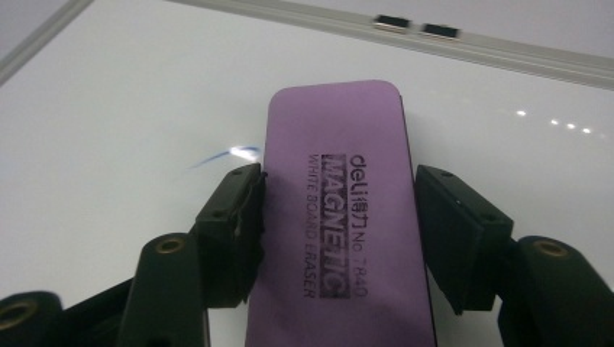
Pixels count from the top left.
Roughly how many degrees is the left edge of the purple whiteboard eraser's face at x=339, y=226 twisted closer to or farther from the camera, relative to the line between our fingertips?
9° farther from the camera
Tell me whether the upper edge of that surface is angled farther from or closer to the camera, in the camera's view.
Farther from the camera
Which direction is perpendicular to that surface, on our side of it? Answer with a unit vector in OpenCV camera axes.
x=-0.14, y=-0.40, z=-0.91
